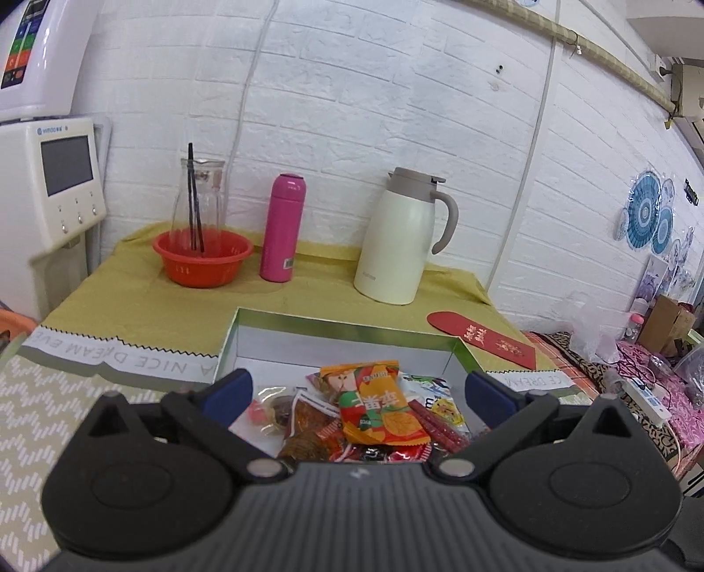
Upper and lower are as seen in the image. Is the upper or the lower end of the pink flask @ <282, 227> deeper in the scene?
lower
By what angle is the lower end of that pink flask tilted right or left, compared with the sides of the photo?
8 deg left
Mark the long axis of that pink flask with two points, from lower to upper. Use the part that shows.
<275, 282> and <291, 173>
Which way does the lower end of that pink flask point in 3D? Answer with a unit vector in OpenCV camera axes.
(-0.19, 0.92, 0.35)
